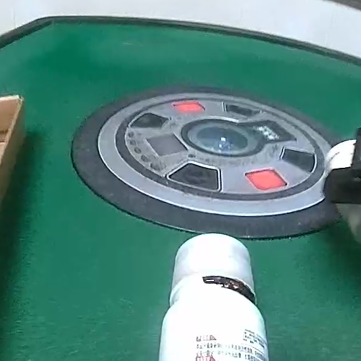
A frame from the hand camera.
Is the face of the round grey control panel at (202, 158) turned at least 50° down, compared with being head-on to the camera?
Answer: no
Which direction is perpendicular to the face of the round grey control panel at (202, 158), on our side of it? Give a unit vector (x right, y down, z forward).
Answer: (0.07, -0.82, -0.57)
